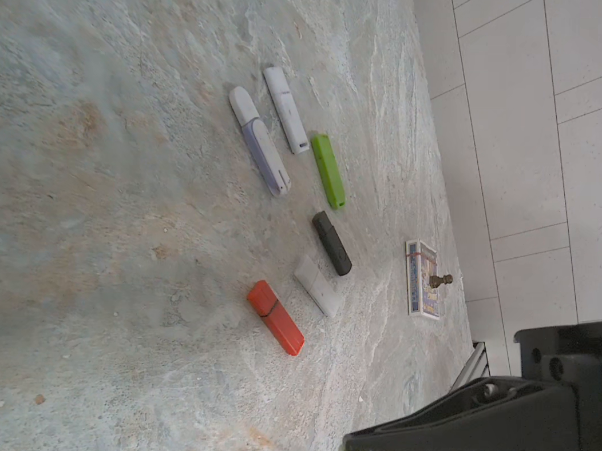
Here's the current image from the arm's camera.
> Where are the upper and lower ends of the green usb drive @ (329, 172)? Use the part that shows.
(318, 134) and (339, 207)
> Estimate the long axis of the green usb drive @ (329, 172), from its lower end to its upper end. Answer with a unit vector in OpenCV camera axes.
x=-0.32, y=-0.95, z=-0.05
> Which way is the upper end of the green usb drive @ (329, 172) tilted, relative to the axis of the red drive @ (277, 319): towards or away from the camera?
away
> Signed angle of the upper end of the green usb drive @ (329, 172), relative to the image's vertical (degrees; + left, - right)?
16
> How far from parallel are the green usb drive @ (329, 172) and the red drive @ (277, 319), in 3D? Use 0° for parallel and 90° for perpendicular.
18 deg
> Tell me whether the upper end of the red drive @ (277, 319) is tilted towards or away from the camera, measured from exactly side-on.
towards
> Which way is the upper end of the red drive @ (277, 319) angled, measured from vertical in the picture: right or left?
left
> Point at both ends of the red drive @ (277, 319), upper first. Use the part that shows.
(254, 285) and (300, 352)
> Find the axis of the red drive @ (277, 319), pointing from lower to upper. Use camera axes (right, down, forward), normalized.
x=-0.47, y=-0.83, z=-0.30
